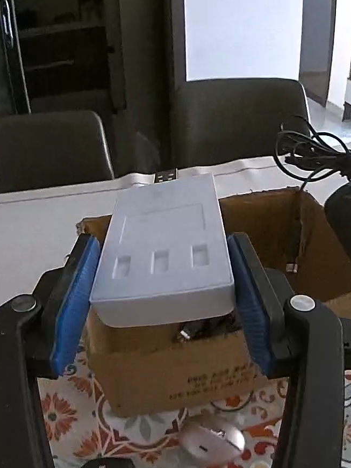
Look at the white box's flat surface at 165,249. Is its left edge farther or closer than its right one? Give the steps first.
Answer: Normal (right, down, forward): (-0.16, -0.73, -0.66)
Result: Farther
